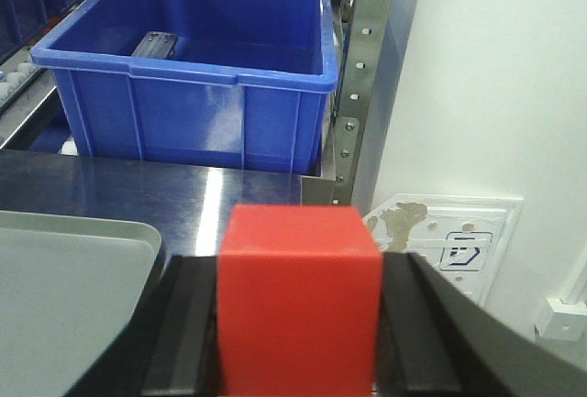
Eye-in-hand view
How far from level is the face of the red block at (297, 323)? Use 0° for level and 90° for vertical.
82 degrees.
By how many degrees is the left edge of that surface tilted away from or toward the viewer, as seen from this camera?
Toward the viewer by 7 degrees.
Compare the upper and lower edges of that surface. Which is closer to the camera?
The upper edge.
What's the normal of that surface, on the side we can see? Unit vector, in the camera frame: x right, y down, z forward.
x=0.09, y=0.44, z=-0.89
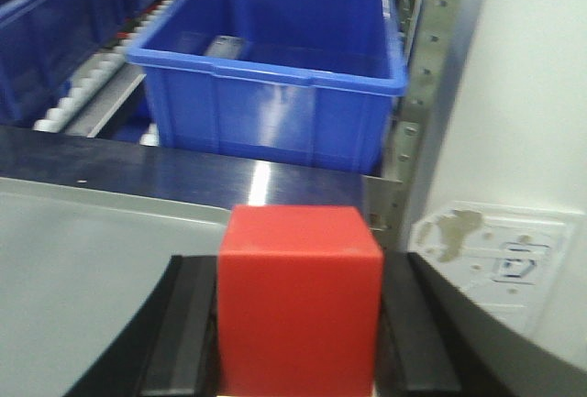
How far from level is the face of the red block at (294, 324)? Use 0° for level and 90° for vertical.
75 degrees.
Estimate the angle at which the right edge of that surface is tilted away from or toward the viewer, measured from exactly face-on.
Away from the viewer by 5 degrees.
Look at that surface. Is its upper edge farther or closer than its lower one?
Closer.
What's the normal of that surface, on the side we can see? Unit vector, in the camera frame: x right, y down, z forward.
x=0.07, y=0.33, z=-0.94
